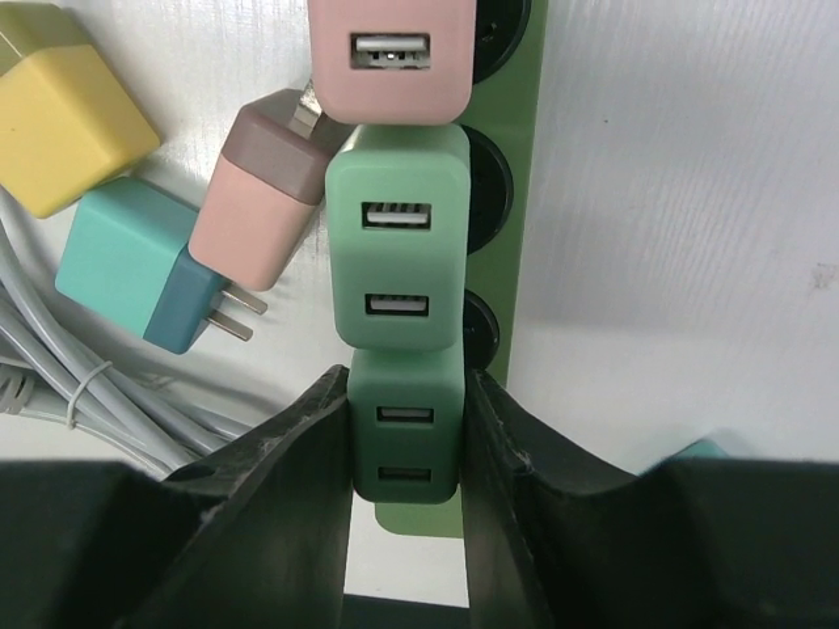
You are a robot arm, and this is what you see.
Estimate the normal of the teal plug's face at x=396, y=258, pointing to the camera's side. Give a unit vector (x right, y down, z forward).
[-0.02, 0.50, -0.87]
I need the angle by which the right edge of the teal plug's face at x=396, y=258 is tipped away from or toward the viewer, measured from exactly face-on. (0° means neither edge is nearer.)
toward the viewer by 4 deg
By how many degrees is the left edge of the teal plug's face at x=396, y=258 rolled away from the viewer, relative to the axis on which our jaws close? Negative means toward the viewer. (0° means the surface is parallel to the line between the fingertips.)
2
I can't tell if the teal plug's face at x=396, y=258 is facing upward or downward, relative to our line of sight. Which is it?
downward
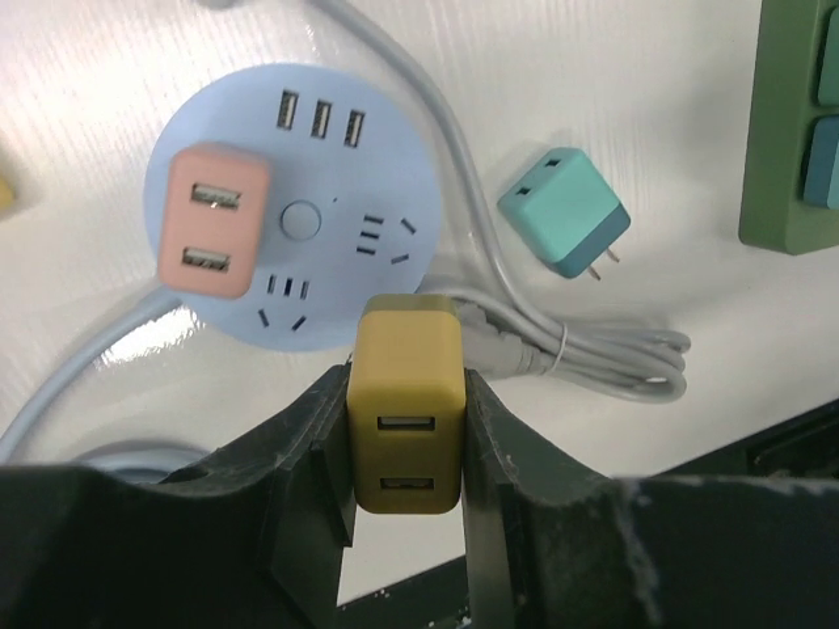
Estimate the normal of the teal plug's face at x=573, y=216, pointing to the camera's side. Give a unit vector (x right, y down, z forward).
[0.23, 0.31, -0.92]
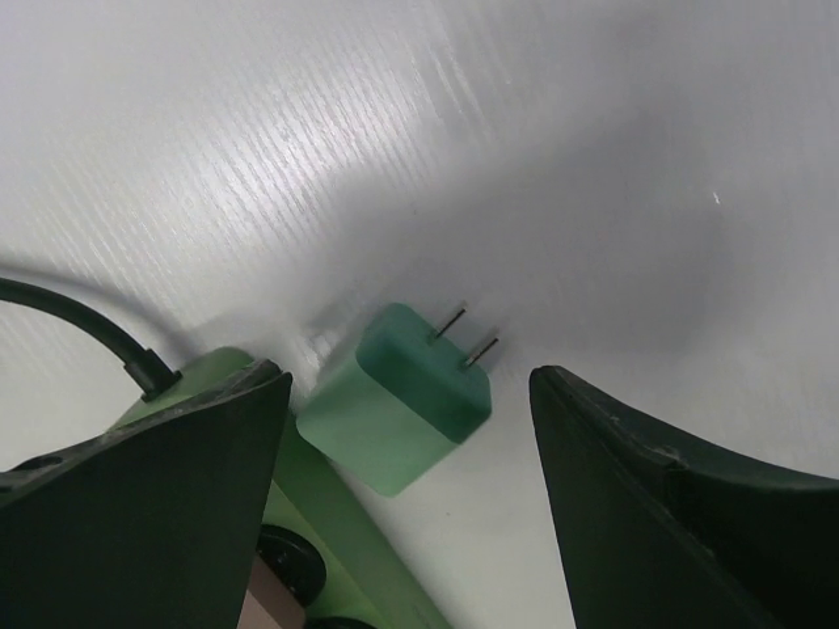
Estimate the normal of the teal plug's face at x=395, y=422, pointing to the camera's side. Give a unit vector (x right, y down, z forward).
[-0.10, 0.34, -0.94]
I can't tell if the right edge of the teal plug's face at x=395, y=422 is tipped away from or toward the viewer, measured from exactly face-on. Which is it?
toward the viewer
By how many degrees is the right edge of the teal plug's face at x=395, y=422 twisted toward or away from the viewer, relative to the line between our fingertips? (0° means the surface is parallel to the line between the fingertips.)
toward the viewer by 6 deg
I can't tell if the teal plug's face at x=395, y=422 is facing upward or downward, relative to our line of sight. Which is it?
downward
